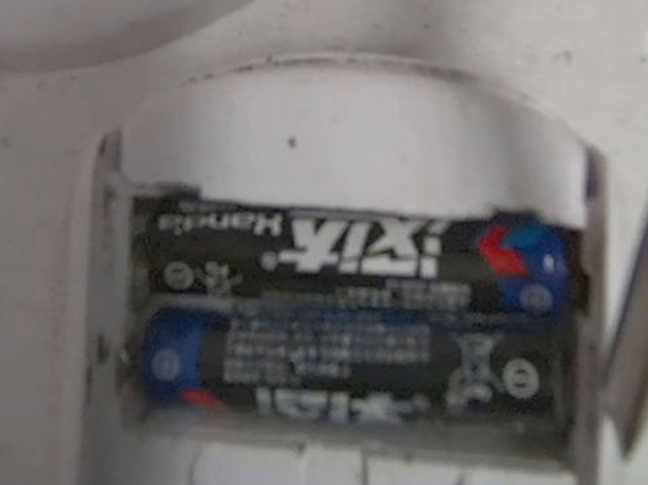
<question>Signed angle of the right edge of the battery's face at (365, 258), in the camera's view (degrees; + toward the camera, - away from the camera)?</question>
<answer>1</answer>
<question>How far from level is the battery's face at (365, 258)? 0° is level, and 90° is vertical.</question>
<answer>13°.</answer>
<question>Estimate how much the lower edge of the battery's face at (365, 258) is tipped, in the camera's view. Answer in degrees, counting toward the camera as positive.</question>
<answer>1</answer>
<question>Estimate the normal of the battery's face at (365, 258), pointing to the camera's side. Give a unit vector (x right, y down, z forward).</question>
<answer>(-0.06, -0.03, -1.00)</answer>
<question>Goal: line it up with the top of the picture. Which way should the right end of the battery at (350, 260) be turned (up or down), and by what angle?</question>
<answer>Turn it 4° up.</answer>
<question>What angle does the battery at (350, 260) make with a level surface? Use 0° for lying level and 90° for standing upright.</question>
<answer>2°.</answer>
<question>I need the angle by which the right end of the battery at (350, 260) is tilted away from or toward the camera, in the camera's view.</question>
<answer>2° toward.</answer>
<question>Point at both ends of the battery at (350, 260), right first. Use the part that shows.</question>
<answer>(582, 275) and (130, 246)</answer>
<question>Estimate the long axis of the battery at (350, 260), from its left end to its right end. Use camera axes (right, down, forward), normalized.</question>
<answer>(1.00, 0.05, -0.07)</answer>
